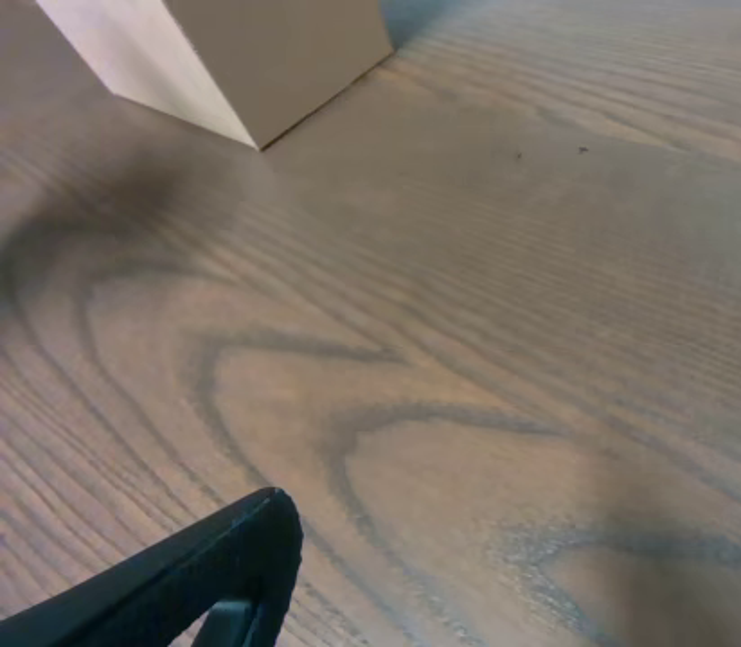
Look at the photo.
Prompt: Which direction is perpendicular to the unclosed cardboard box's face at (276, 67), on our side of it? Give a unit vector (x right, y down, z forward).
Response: x=0.67, y=0.40, z=-0.63

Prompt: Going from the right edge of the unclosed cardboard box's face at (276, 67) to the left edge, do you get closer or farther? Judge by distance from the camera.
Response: closer

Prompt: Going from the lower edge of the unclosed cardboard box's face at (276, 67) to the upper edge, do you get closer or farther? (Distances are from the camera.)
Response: closer

